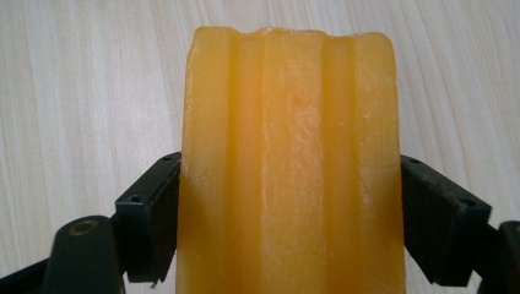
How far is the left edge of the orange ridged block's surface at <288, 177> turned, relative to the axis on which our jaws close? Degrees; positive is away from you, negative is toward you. 1
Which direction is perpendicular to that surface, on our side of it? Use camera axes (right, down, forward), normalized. x=-0.02, y=-0.14, z=-0.99
